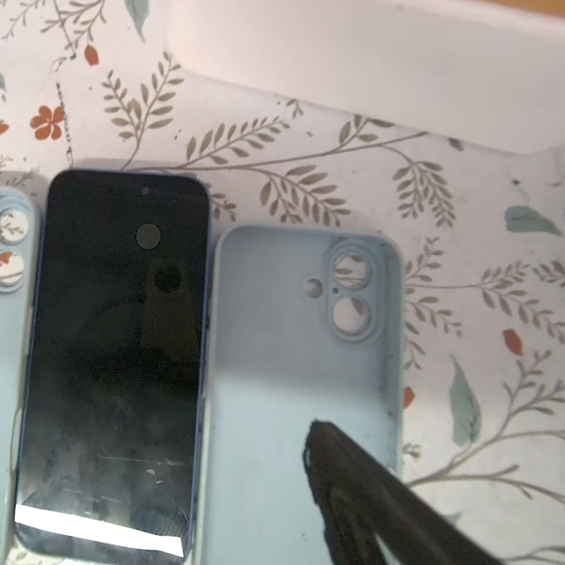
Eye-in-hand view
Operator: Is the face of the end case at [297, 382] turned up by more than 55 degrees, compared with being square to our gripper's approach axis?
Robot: nope
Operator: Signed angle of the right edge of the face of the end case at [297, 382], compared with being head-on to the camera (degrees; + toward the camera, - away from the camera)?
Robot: -21
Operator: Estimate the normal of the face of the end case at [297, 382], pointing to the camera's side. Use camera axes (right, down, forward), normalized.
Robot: (0.33, -0.02, -0.94)
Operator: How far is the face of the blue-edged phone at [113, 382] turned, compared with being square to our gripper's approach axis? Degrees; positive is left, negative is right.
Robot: 3
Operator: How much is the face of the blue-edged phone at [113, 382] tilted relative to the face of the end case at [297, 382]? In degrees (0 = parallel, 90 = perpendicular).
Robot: 3 degrees
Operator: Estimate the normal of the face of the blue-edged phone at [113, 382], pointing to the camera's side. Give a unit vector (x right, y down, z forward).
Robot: (0.32, 0.02, -0.95)
